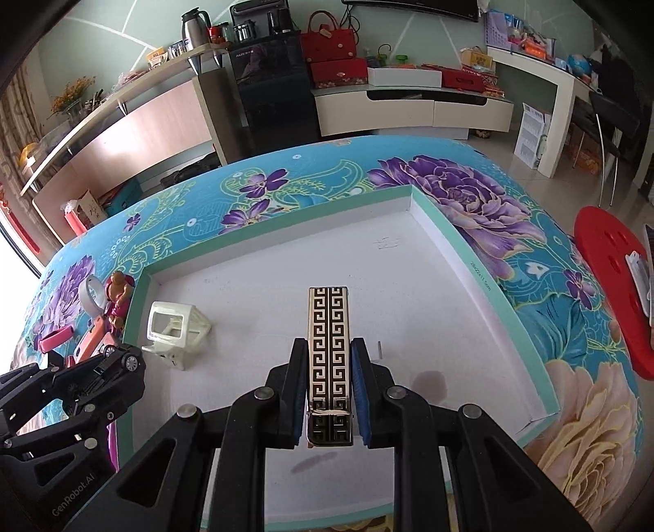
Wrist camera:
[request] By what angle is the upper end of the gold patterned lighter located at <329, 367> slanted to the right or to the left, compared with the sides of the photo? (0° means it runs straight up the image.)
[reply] 0 degrees
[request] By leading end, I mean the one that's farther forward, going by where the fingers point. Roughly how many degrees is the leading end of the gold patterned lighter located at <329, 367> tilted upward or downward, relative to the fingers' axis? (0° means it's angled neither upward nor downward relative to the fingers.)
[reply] up by 43 degrees
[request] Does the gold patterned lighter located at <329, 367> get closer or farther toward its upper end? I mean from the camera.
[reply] farther
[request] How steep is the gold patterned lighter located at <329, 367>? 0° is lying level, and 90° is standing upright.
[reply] 3 degrees
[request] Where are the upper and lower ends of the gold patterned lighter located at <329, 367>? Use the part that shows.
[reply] <329, 287> and <330, 446>
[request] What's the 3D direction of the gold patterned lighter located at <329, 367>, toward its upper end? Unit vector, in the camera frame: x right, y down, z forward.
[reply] (0.00, -0.81, 0.59)
